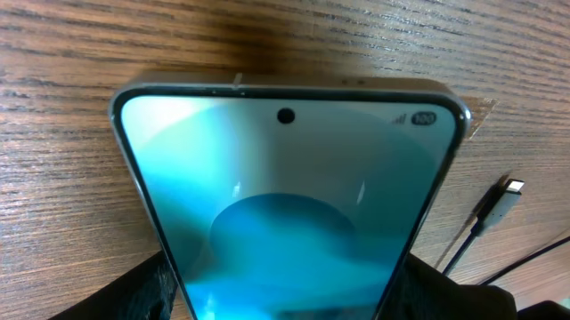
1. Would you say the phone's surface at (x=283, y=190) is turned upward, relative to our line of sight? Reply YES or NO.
NO
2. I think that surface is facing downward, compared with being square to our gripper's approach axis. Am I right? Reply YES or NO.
YES
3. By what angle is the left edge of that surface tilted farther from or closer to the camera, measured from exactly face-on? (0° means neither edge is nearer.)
0 degrees
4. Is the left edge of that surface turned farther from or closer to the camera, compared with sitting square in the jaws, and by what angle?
0 degrees
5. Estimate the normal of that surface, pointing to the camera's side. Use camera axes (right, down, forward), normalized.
(0.00, 0.57, -0.82)
